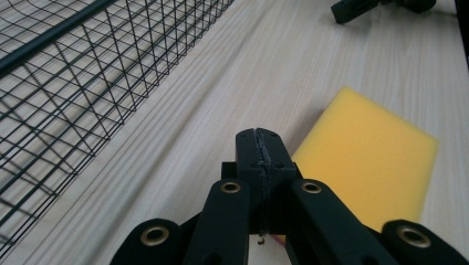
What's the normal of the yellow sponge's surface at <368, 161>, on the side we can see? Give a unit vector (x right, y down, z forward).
x=0.15, y=-0.53, z=-0.84

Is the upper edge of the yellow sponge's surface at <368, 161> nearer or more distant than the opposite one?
more distant

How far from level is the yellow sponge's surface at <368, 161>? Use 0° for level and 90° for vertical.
1°

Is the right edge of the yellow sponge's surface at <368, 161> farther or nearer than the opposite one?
farther

